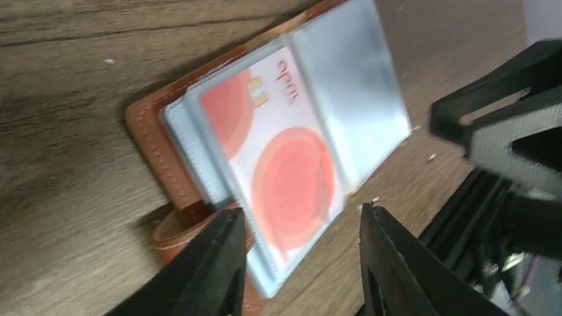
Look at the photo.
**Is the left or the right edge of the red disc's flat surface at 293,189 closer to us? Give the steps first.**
Normal (right, down, forward): x=0.68, y=0.07, z=-0.73
Result: The left edge.

